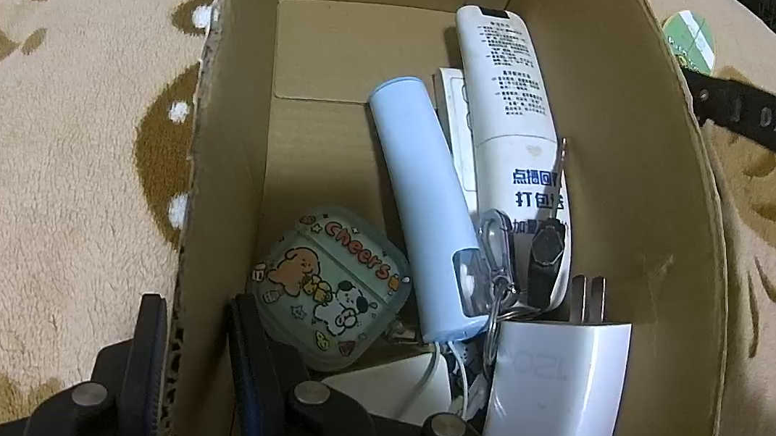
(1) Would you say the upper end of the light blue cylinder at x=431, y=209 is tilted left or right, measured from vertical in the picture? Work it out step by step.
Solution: Ends: upper x=397, y=78; lower x=451, y=342
Result: Left
